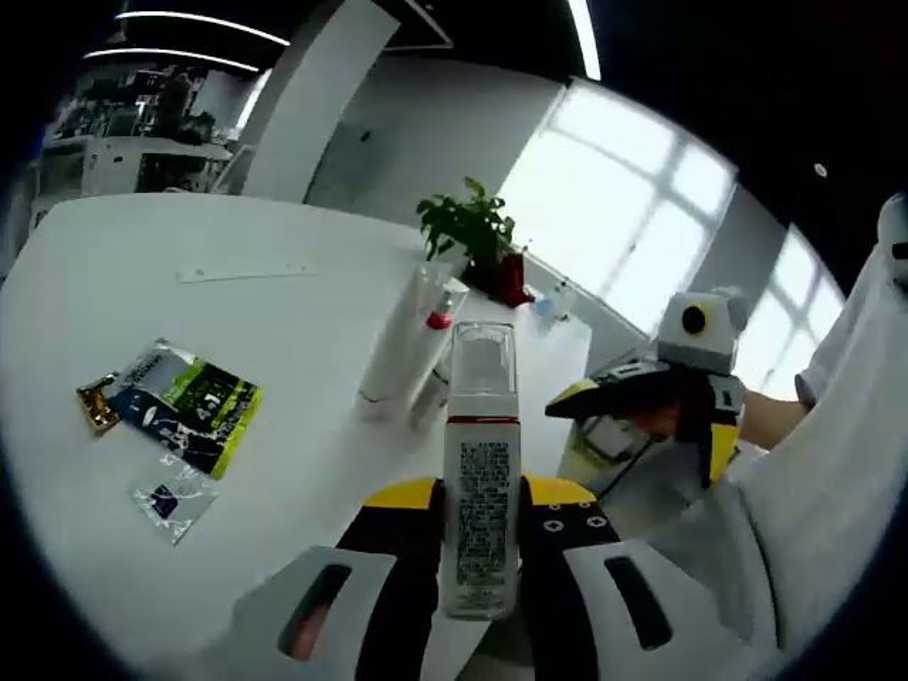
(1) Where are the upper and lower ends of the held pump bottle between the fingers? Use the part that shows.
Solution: (x=484, y=321) and (x=474, y=620)
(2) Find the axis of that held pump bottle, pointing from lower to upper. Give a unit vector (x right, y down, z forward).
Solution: x=0.04, y=-0.93, z=0.37
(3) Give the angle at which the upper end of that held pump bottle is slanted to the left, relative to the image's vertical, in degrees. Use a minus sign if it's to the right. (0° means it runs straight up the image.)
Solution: -2
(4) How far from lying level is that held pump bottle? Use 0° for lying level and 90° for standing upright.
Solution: 38°
